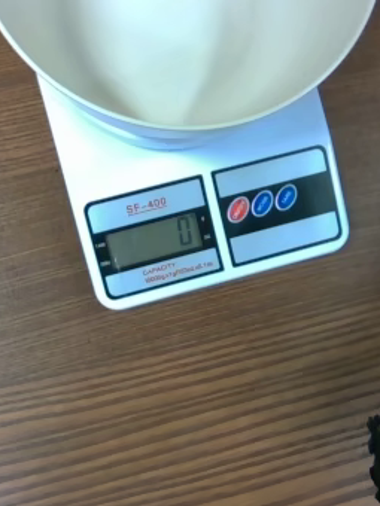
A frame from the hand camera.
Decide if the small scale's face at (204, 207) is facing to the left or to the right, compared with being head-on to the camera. right
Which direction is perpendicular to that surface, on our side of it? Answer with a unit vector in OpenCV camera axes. [0.17, 0.06, -0.98]
